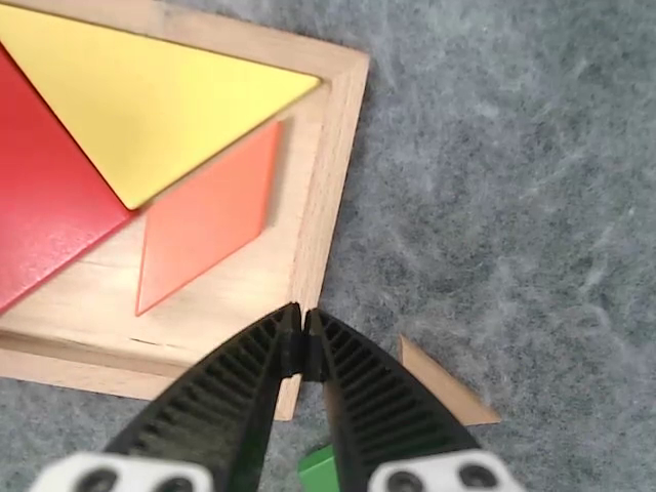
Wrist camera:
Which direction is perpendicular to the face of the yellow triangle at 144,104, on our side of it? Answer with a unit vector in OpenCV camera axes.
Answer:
(0.05, 0.14, -0.99)
